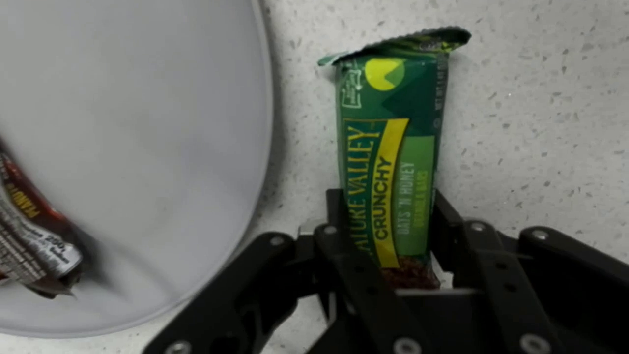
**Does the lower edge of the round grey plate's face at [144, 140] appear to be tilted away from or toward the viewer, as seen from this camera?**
Away from the viewer

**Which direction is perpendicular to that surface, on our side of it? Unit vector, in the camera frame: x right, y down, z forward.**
(-0.07, 0.35, -0.94)

